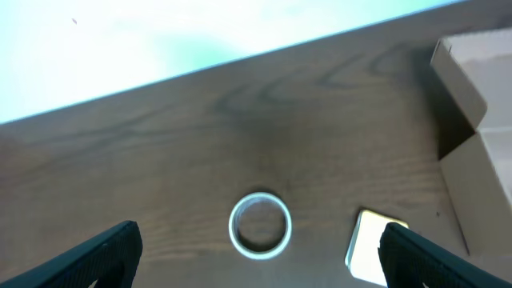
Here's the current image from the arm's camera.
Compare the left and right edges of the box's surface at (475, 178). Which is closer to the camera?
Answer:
the right edge
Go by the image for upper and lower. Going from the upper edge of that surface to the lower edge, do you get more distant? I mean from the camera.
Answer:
yes
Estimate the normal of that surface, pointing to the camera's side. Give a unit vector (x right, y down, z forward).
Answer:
[-0.99, 0.08, 0.15]
